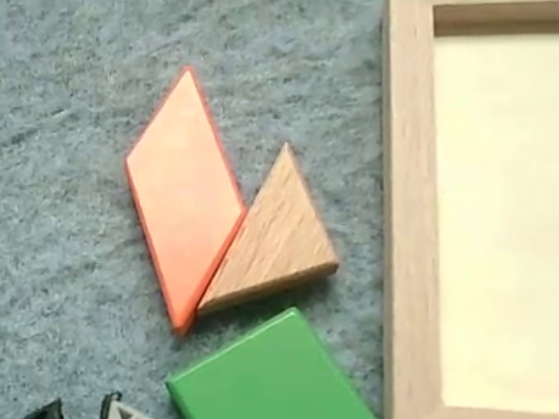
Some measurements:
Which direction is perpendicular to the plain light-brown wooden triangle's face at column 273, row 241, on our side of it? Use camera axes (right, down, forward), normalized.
[0.05, -0.45, -0.89]
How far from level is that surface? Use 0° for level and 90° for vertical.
0 deg
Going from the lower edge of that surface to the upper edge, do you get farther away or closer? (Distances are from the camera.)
Farther away
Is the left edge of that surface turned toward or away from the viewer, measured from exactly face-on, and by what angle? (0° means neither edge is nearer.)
3 deg toward
